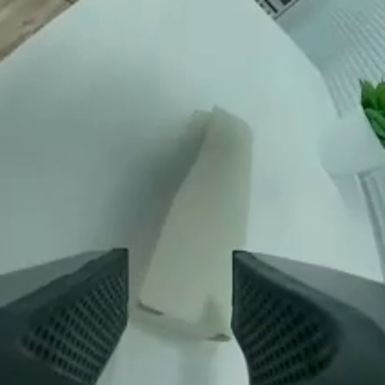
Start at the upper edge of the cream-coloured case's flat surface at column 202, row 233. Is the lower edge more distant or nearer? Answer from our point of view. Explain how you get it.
Normal (right, down, forward): [0.52, -0.37, -0.77]
Result: Nearer

